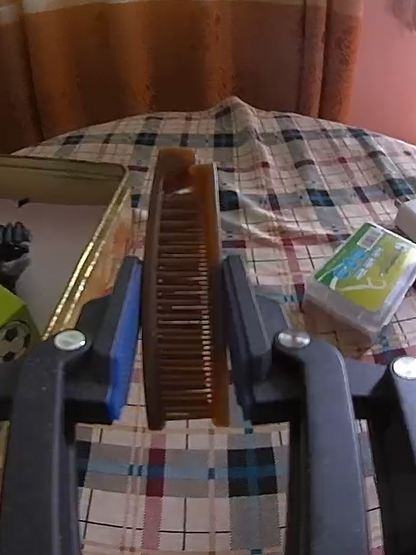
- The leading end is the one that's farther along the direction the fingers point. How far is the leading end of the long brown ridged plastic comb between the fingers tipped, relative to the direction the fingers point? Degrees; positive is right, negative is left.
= 1
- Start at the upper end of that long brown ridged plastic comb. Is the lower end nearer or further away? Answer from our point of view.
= nearer
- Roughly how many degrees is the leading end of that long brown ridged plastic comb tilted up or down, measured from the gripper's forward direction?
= up by 35 deg
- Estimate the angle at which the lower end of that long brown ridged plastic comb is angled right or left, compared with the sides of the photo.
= 0 deg
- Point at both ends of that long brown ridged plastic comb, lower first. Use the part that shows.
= (x=183, y=429) and (x=185, y=148)
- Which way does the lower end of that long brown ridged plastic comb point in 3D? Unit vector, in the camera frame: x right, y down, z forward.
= [0.03, 0.92, -0.40]
